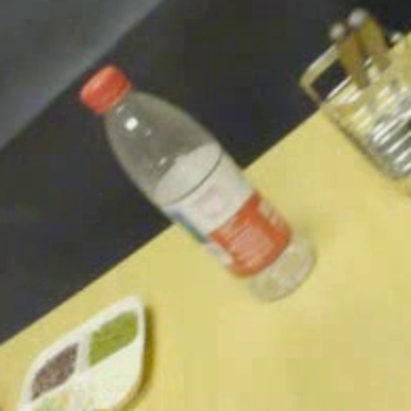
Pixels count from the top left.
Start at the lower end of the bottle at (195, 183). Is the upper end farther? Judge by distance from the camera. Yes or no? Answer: no
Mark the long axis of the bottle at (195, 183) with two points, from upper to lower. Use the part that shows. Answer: (92, 79) and (298, 287)
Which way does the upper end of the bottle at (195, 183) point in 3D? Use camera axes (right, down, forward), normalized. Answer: [-0.63, -0.73, -0.28]
